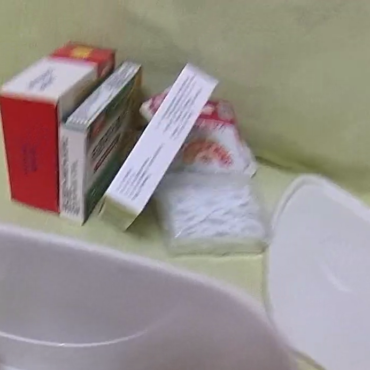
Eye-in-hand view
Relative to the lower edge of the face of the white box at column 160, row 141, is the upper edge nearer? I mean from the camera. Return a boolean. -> false
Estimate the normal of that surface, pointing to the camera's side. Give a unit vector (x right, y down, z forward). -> (0.22, -0.31, -0.93)
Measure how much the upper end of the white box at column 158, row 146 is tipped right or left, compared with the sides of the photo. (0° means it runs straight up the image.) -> 31° right
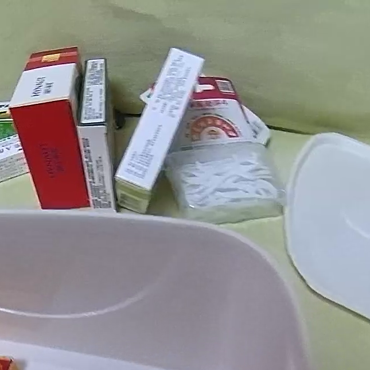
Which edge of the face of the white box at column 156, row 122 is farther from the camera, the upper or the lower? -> upper
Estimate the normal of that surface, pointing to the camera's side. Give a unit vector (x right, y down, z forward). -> (0.10, -0.31, -0.95)
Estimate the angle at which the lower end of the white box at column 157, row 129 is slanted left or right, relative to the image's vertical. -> 22° left
